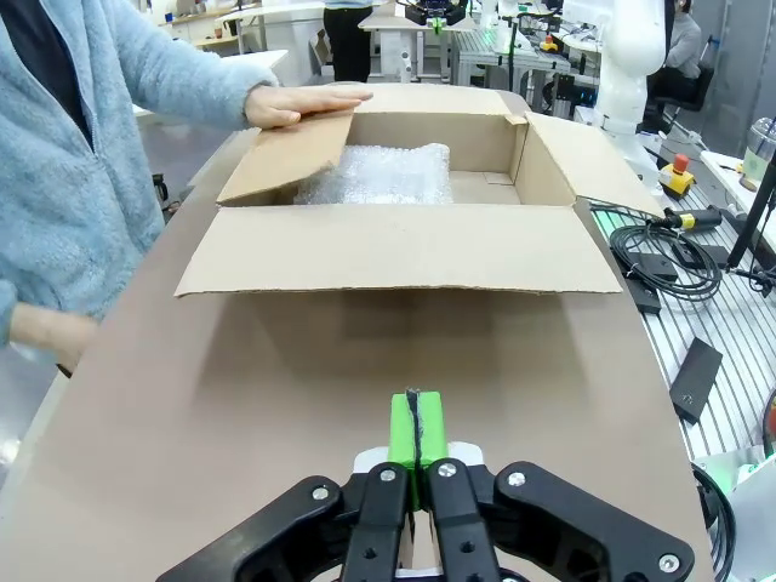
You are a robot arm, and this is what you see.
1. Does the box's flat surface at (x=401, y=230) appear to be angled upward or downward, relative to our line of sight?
up
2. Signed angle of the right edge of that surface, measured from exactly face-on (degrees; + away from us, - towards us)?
1
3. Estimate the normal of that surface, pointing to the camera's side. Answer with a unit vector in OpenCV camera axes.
(-0.01, -0.74, -0.67)
